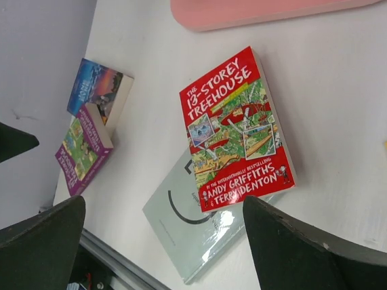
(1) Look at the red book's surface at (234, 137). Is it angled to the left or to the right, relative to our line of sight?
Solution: Left
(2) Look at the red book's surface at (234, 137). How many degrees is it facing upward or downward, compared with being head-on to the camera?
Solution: Up by 15°
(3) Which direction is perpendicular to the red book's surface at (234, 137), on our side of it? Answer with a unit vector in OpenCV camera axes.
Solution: (-0.60, -0.21, -0.78)
